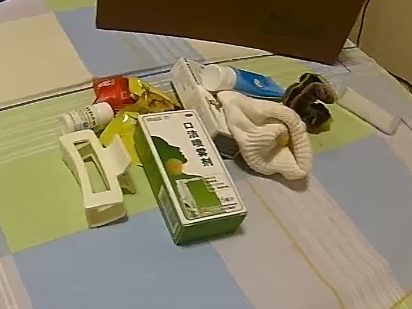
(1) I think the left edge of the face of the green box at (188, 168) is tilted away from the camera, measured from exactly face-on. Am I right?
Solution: No.
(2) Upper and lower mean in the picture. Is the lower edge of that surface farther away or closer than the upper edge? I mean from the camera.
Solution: Closer.
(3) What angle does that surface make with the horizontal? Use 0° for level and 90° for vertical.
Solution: 5°.
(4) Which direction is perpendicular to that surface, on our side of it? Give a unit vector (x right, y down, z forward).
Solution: [0.25, -0.63, -0.73]
